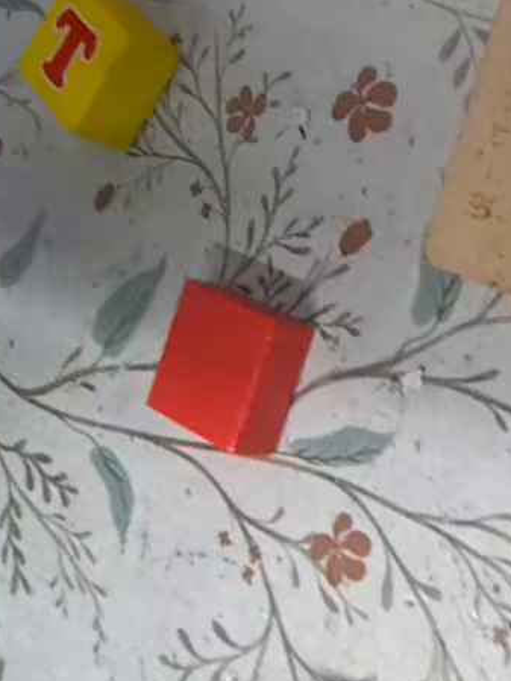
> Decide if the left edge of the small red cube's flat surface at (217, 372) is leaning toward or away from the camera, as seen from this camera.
Away.
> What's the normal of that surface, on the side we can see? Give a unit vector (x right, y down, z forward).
[-0.63, -0.07, -0.78]
